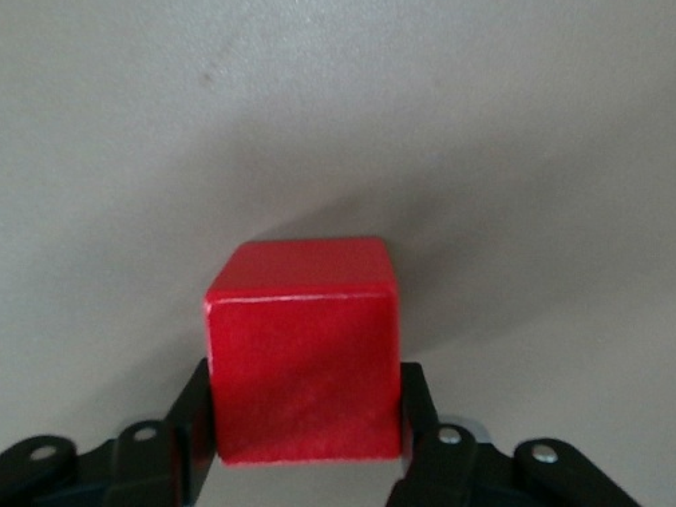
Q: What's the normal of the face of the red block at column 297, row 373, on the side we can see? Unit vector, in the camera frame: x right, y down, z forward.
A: (-0.01, 0.27, -0.96)
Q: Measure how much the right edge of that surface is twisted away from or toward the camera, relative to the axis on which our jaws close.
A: 0 deg
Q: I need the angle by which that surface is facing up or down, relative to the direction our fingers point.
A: Down by 4 deg
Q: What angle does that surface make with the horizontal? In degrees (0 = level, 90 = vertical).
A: 2 deg
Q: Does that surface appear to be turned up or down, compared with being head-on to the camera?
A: Down
